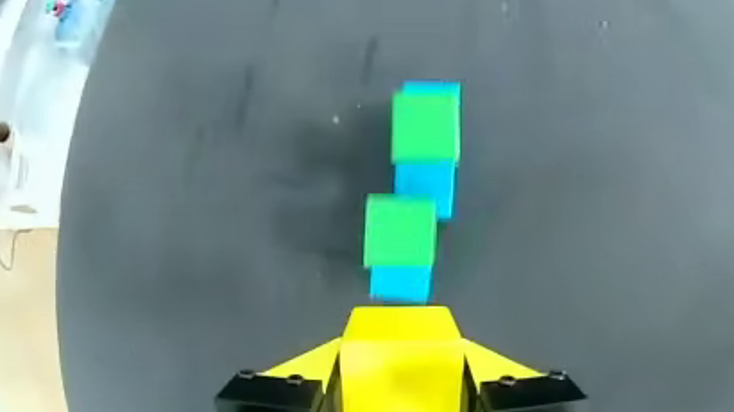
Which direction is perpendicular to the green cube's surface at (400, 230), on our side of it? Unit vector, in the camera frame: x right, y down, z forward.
x=-0.20, y=-0.03, z=-0.98

